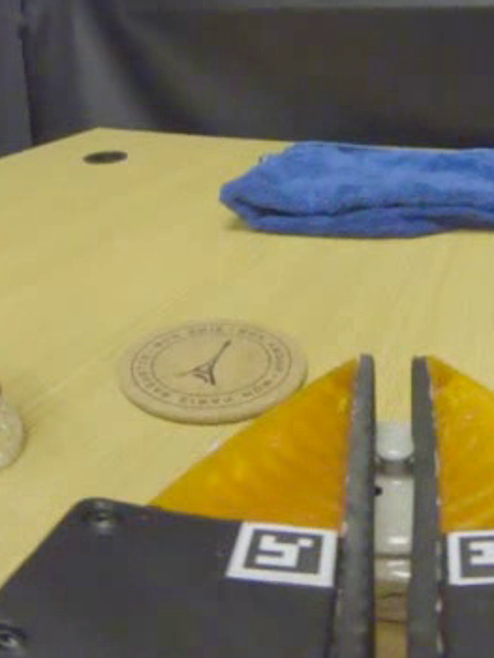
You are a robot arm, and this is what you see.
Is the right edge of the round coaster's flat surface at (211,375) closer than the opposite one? Yes.
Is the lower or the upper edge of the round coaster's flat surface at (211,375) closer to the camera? The lower edge.
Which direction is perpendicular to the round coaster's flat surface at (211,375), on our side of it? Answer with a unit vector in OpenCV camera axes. (-0.11, -0.85, -0.52)
